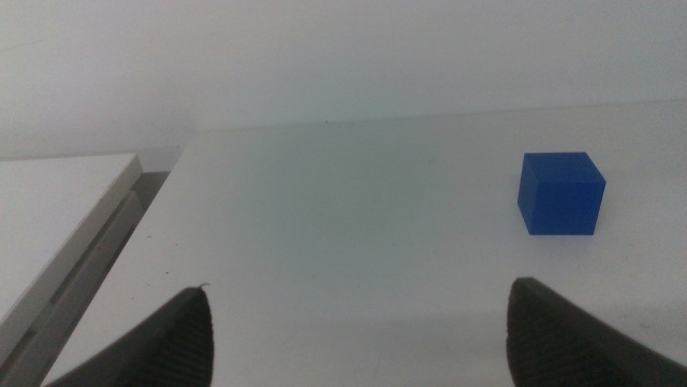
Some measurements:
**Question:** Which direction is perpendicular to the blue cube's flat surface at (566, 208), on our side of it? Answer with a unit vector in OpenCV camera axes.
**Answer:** [-0.13, 0.53, -0.84]

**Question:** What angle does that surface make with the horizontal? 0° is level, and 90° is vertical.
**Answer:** 90 degrees

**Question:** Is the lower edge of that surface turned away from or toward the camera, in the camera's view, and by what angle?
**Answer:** away by 35 degrees

